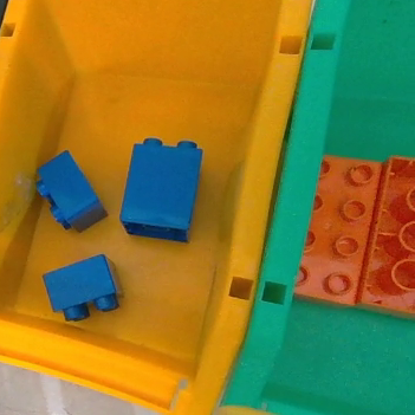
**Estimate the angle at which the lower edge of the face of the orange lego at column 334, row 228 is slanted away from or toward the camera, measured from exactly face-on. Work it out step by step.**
Normal (right, down, forward): [0.08, -0.25, -0.97]
Result: 12° toward

